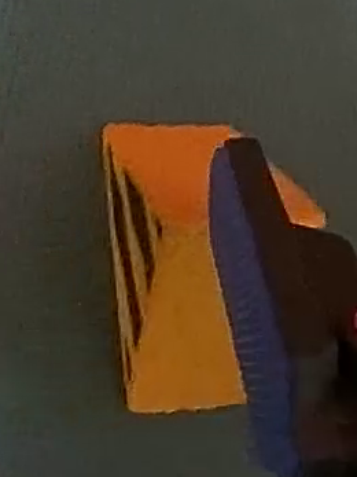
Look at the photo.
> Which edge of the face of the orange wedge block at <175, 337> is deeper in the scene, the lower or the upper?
Lower.
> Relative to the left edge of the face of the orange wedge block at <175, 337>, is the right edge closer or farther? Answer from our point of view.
Farther.
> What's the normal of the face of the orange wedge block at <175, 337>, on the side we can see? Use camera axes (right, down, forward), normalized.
x=0.15, y=0.52, z=-0.84
